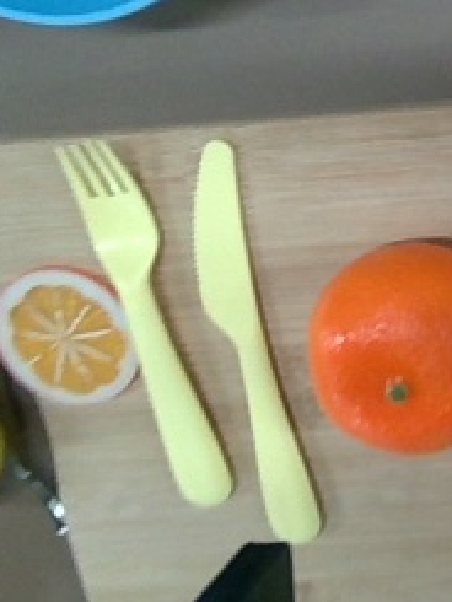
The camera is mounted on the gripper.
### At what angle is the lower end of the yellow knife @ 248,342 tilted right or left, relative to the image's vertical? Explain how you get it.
Ends: lower 301,543; upper 196,144
Result: right by 15 degrees

